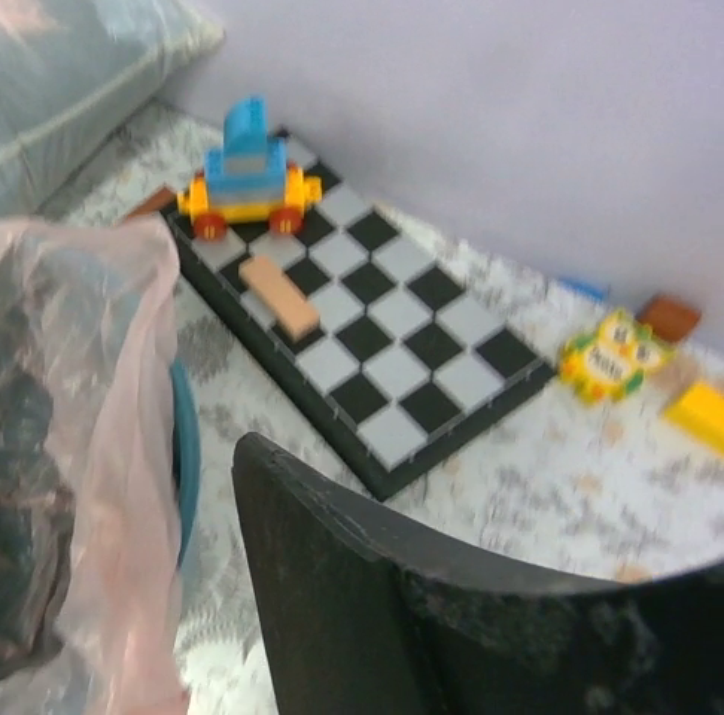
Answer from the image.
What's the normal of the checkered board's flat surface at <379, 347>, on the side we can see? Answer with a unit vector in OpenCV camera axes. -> (0.13, -0.40, -0.91)
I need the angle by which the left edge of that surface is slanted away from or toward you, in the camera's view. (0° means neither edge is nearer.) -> 9° toward.
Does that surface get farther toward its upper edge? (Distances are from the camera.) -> Yes.
